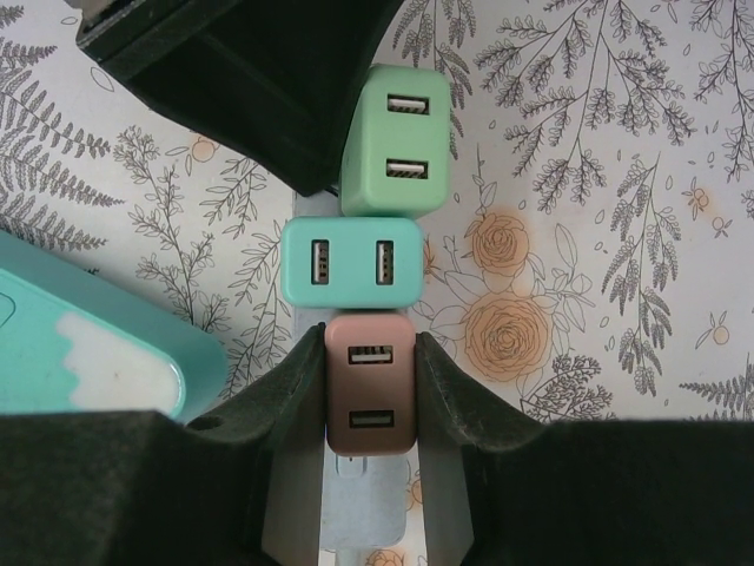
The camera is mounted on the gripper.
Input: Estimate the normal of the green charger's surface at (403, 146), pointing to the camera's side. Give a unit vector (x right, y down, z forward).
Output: x=0.16, y=0.03, z=-0.99
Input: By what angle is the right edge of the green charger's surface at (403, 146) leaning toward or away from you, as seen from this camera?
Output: away by 13°
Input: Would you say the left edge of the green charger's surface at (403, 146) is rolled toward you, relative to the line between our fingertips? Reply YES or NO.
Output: YES
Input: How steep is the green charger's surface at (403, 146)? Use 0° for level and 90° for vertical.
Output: 5°
